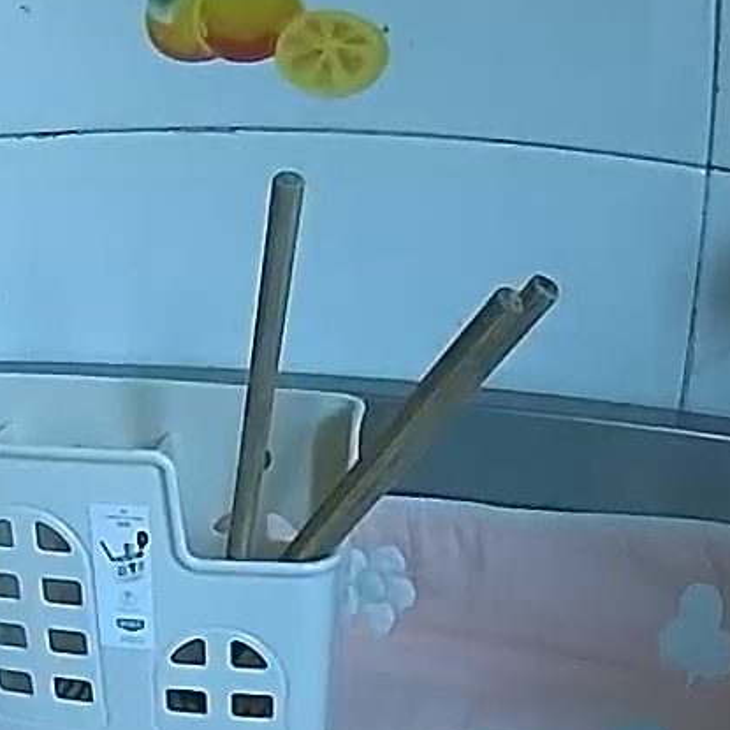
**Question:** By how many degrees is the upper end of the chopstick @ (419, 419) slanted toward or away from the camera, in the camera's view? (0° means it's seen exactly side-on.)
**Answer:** 39° toward the camera

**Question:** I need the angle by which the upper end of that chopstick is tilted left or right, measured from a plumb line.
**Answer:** 30° right

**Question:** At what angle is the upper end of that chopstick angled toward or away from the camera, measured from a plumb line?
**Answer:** 23° toward the camera

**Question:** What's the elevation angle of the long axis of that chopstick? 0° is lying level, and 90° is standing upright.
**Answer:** 54°

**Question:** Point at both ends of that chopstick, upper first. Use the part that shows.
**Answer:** (544, 273) and (294, 567)

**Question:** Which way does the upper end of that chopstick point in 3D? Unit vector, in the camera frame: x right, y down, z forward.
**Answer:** x=0.48, y=-0.64, z=-0.60

